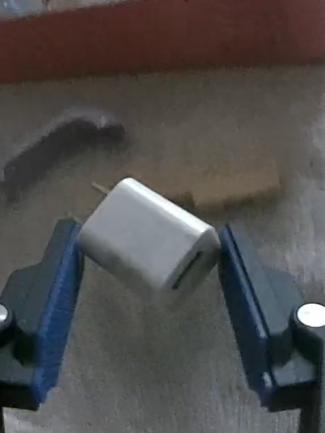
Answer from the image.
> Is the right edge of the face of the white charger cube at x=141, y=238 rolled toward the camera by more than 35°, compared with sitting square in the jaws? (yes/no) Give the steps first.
Normal (right, down, forward): x=-0.28, y=-0.34, z=-0.90
Line between the fingertips: x=1.00, y=0.00, z=0.04
Result: no
